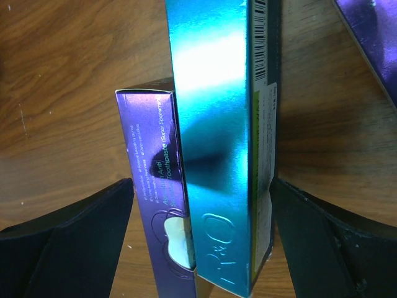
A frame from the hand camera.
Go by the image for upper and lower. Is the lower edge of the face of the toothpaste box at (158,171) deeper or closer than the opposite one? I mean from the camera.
deeper
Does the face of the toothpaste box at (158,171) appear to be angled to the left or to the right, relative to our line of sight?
to the left
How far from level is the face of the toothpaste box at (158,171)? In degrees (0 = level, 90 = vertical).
1°
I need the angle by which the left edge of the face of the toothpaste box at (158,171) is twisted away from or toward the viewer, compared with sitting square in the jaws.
away from the viewer by 25°
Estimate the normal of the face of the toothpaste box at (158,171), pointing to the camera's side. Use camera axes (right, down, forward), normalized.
x=-0.43, y=0.39, z=-0.81
